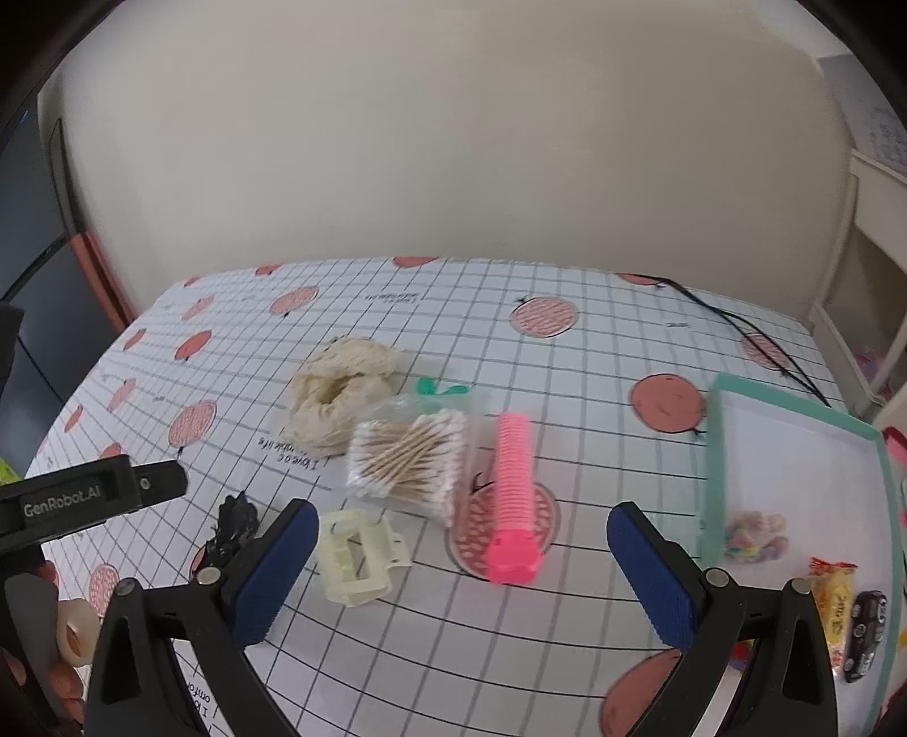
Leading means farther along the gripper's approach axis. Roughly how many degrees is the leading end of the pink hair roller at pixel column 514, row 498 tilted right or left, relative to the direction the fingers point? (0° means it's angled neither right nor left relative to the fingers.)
6 deg right
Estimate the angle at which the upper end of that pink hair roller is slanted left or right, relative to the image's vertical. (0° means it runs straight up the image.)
0 deg
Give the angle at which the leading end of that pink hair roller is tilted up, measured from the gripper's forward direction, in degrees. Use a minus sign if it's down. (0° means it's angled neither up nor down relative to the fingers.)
30
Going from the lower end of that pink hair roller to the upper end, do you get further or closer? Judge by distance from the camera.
further
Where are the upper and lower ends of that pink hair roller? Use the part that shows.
column 513, row 412 and column 512, row 583
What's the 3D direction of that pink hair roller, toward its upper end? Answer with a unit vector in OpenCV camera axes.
(0.10, -0.64, 0.76)
